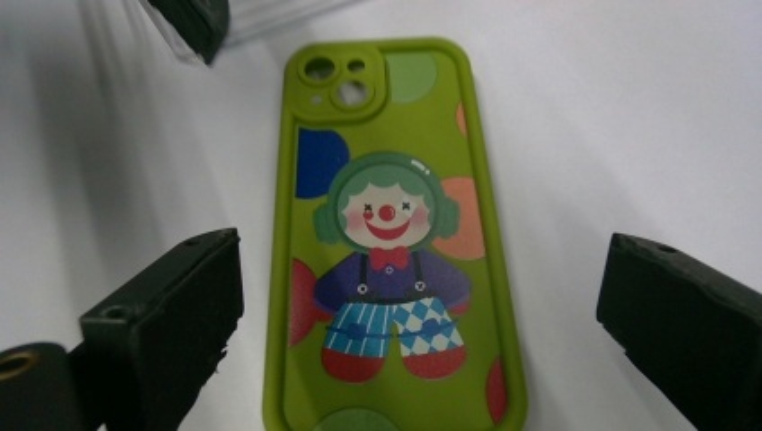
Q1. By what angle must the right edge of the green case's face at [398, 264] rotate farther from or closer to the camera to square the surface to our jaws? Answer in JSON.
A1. {"turn": "farther", "degrees": 2}

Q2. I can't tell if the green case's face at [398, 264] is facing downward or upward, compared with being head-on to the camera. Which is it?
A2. Up

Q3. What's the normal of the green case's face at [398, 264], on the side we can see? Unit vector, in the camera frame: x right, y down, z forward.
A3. [-0.03, -0.38, -0.92]

